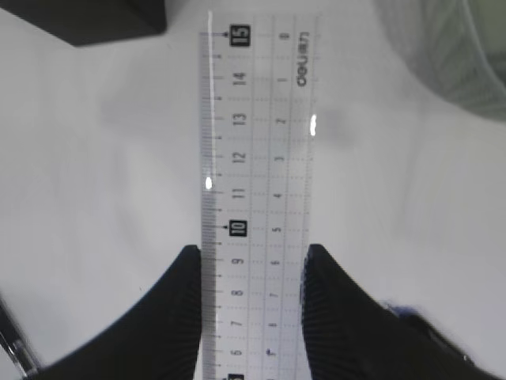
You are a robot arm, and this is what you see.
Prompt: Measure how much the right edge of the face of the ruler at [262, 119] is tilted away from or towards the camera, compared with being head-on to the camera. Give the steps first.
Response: Normal (right, down, forward): (-0.05, 0.21, -0.98)
Result: 2° towards the camera

